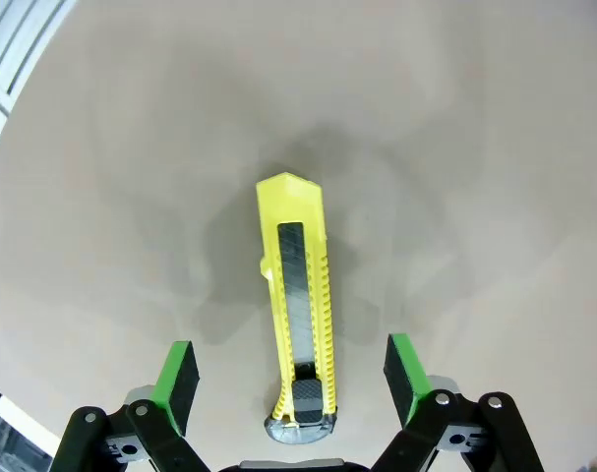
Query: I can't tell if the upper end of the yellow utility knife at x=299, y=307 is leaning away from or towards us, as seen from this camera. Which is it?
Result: Towards
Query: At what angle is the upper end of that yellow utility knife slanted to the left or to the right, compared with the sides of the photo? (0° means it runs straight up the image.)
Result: Left by 6°
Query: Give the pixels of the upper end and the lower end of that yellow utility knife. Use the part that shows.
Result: x=285, y=173 and x=312, y=442
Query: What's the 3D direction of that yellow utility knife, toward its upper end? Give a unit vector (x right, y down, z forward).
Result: [-0.09, -0.94, -0.34]
